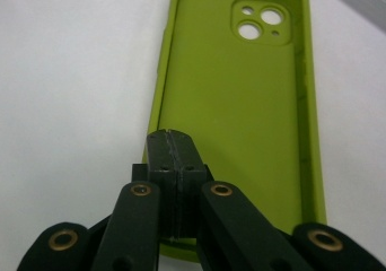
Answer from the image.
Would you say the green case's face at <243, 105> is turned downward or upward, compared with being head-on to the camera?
Upward.

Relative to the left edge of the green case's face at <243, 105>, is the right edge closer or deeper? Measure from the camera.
Deeper.

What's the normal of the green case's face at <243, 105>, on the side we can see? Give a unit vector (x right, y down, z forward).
(0.14, -0.30, -0.94)

